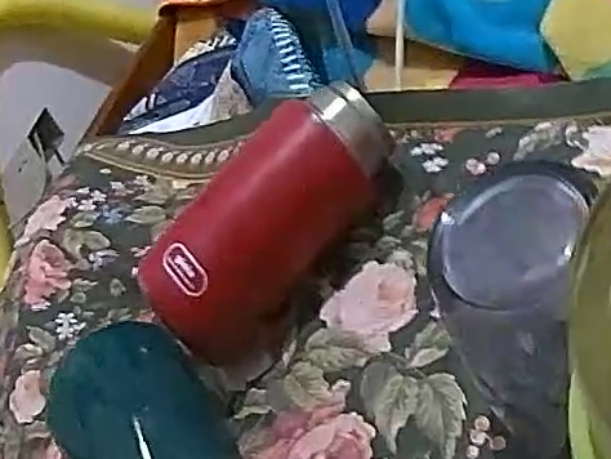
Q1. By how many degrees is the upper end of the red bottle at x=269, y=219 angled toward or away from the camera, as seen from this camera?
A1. 2° away from the camera.

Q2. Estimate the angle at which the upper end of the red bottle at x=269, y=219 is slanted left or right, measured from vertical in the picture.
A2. 37° right.

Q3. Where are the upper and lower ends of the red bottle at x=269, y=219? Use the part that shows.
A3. x=366, y=99 and x=183, y=344

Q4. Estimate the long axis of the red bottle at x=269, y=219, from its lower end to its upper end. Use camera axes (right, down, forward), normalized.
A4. x=0.64, y=-0.77, z=0.06

